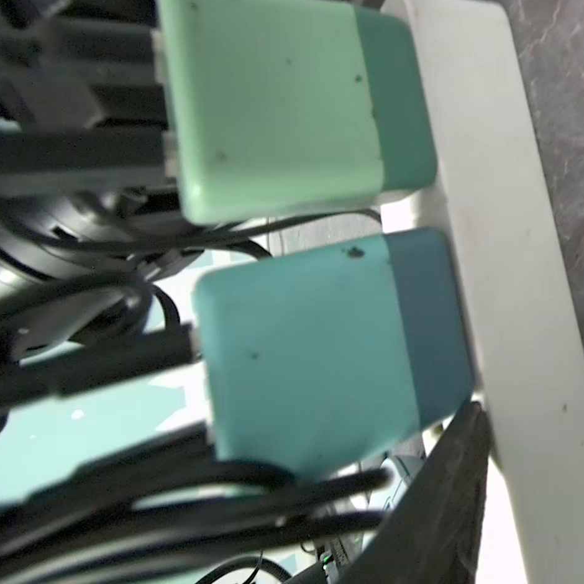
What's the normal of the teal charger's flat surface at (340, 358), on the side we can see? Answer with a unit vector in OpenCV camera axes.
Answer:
x=0.09, y=-0.04, z=-1.00
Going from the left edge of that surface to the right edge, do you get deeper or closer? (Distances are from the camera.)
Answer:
deeper
